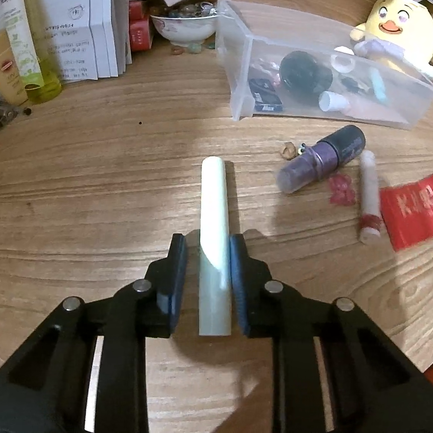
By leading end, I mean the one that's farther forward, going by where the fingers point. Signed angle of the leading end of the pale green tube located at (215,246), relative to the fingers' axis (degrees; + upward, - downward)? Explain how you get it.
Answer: Ends: upper (215,156); lower (214,336)
Axis, lower to upper (right, down, forward): [0.00, -0.90, 0.45]
Fingers: [-0.04, -0.40, 0.92]
Result: 40
